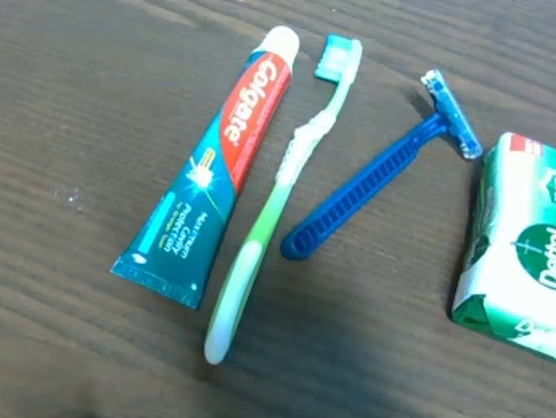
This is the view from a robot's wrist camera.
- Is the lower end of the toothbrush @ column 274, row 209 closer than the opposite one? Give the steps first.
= Ends: lower column 199, row 357; upper column 359, row 41
Axis, upper to lower (right, down, forward): x=-0.35, y=0.70, z=-0.62
Result: yes
